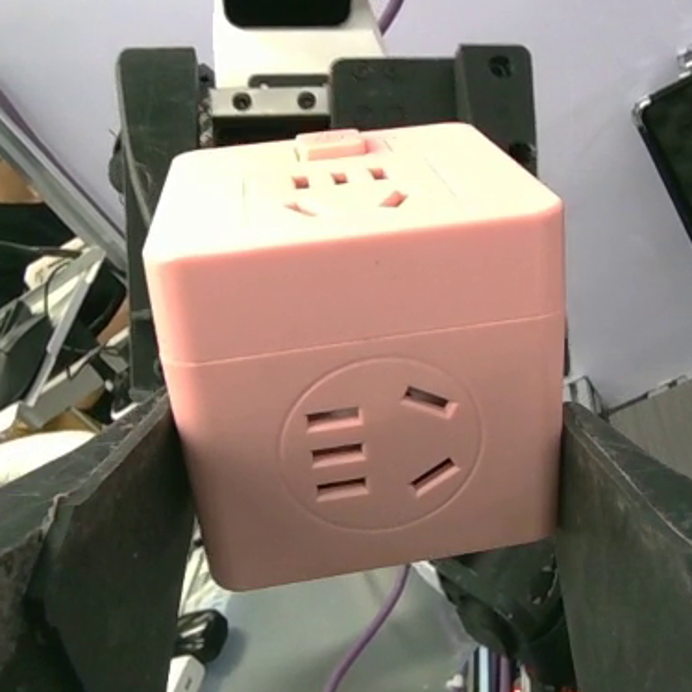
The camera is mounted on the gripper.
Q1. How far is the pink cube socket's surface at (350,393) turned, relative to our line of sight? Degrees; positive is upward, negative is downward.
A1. -28

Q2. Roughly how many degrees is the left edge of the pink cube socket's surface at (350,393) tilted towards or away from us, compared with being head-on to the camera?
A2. 3° towards

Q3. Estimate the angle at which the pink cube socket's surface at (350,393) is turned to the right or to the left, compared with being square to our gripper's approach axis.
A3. 6° right

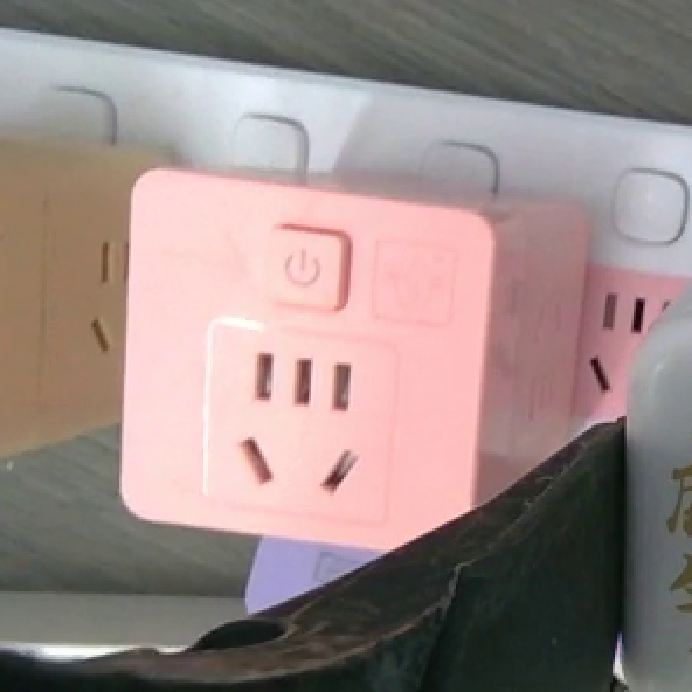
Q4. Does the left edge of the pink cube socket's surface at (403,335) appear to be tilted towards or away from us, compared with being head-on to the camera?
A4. away

